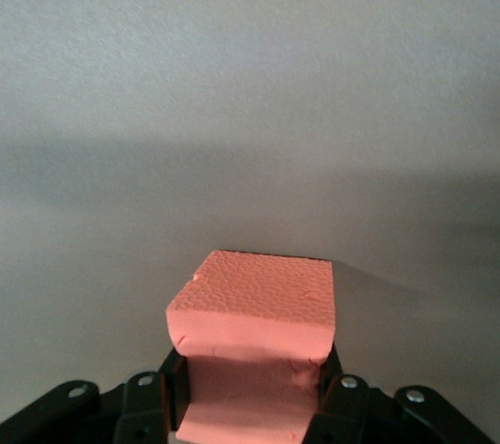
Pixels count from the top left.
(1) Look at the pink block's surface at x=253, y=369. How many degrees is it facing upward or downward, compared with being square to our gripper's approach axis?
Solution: Downward by 12°
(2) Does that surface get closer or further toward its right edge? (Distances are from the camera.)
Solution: Closer
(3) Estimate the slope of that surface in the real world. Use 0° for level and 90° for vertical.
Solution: 1°
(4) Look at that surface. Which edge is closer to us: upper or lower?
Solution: The upper edge
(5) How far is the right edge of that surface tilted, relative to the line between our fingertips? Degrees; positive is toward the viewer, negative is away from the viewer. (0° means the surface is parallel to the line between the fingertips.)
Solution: 5
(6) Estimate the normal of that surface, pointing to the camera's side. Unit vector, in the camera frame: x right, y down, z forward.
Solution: [-0.17, 0.28, -0.94]
